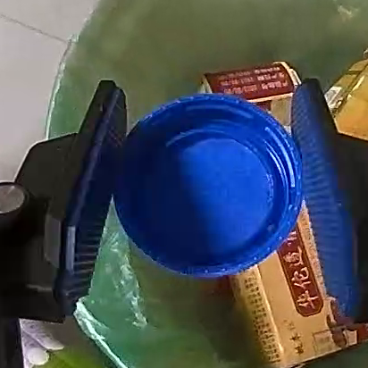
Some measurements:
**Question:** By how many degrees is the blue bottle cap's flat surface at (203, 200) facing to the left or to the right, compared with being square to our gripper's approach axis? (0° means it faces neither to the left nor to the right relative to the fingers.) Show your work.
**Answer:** Normal (right, down, forward): x=-0.05, y=-0.08, z=-1.00
Fingers: x=0.03, y=-0.64, z=0.77
Result: To the left by 2 degrees.

